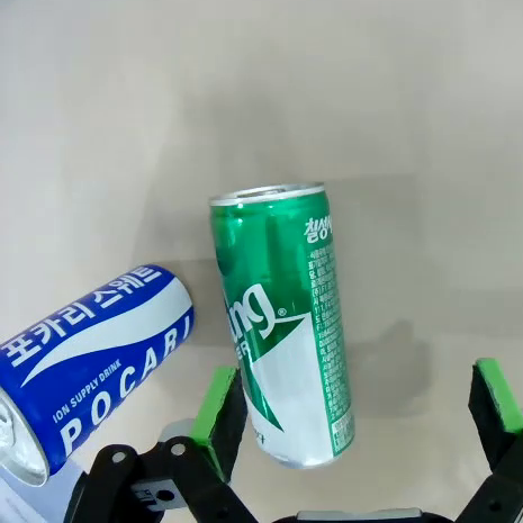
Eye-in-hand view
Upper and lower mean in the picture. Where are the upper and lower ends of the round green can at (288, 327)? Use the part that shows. (269, 186) and (314, 467)
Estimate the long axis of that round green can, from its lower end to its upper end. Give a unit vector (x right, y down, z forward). [-0.14, -0.96, -0.22]
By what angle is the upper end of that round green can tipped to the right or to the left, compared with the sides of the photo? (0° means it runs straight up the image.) 9 degrees to the left
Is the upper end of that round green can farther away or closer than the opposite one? closer
